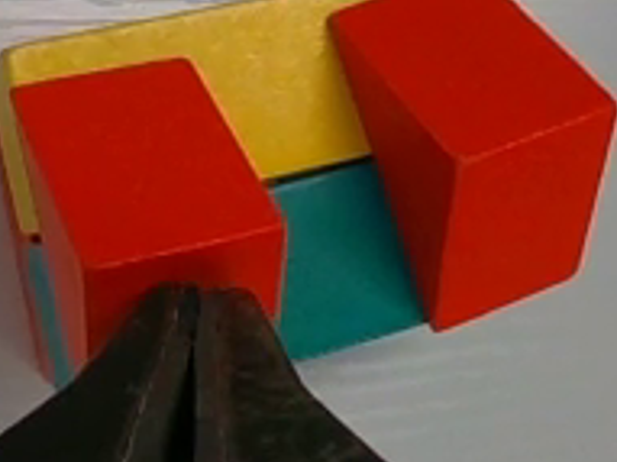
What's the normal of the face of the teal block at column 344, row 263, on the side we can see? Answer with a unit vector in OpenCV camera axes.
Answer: x=0.39, y=-0.09, z=-0.92
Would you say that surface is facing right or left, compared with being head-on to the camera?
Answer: Right.
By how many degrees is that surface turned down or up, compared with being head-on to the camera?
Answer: Up by 4°.
